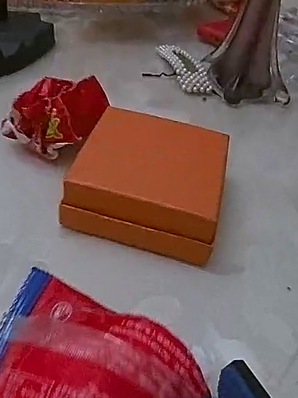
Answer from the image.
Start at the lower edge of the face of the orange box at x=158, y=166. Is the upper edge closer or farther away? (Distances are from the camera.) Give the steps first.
Normal (right, down, forward): [0.13, -0.71, -0.70]
Result: Farther away.

